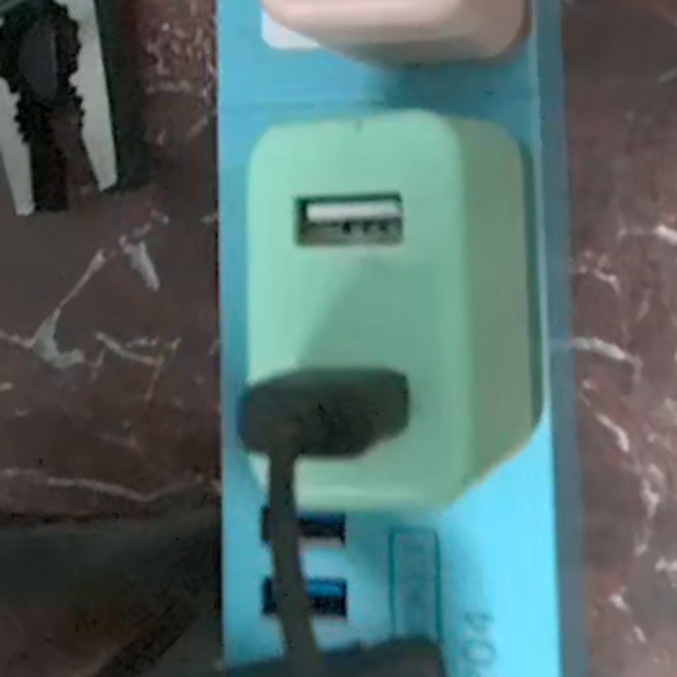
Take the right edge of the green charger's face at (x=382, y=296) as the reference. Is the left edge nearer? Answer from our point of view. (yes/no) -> No
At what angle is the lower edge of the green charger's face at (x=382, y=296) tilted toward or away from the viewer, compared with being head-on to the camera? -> 7 degrees away from the viewer
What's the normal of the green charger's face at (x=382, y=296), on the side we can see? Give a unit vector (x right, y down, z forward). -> (-0.27, 0.14, -0.95)
